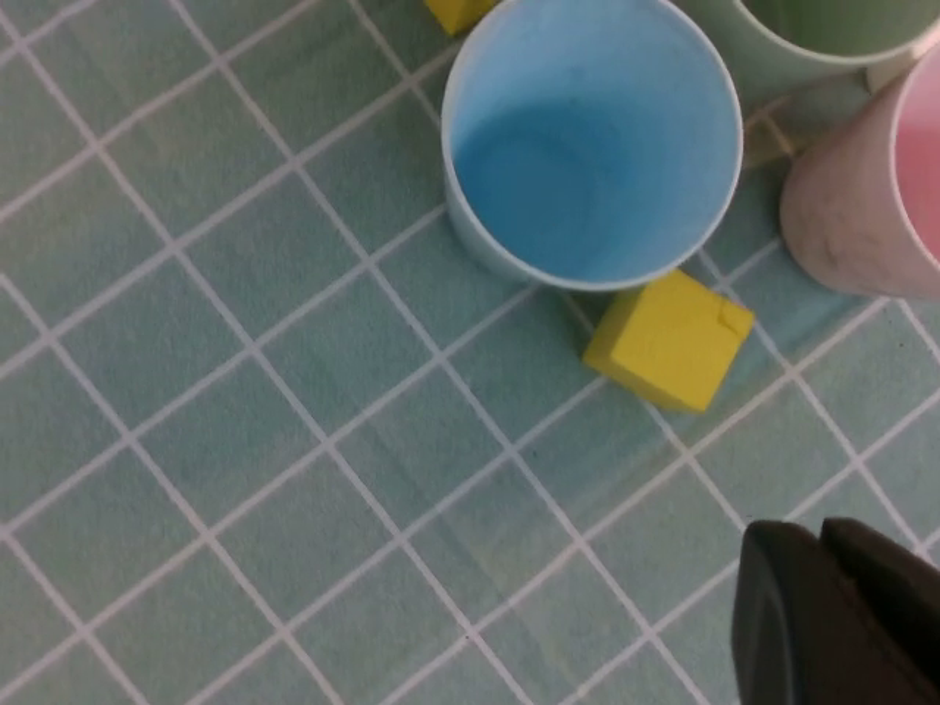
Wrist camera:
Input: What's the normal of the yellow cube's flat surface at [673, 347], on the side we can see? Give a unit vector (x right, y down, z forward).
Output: [0.12, -0.03, -0.99]
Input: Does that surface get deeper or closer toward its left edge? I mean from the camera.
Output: Closer.
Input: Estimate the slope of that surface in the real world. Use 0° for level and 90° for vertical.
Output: 1°.
